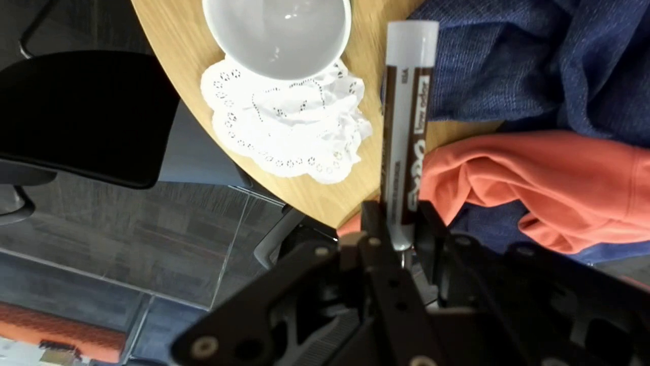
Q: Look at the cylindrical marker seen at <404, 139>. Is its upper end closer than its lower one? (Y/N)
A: Y
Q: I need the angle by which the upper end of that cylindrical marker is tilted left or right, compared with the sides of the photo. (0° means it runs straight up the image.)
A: right by 5 degrees
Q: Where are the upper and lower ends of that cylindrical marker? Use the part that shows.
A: <413, 20> and <395, 250>
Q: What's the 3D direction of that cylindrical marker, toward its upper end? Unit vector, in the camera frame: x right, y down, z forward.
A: x=0.00, y=-0.93, z=-0.36
